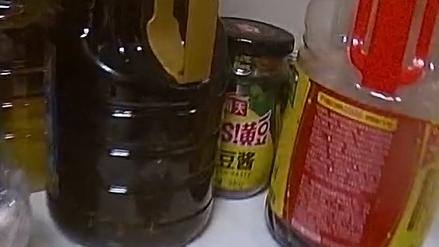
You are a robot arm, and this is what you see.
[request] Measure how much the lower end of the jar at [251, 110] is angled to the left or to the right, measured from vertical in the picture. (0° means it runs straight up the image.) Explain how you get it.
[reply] Ends: lower [238, 199]; upper [264, 22]
Result: To the left by 8 degrees
